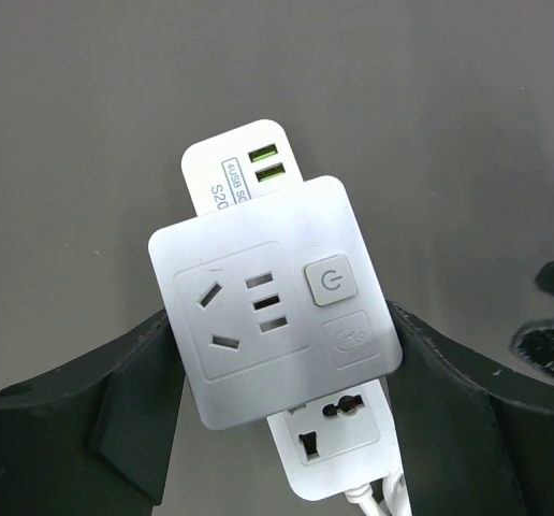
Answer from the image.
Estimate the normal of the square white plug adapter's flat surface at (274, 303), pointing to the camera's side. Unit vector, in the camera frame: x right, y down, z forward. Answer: [0.02, -0.12, -0.99]
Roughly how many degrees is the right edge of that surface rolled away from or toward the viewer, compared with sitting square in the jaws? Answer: Away by 3 deg.
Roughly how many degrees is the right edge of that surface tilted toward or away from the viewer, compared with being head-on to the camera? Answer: Away by 1 deg.
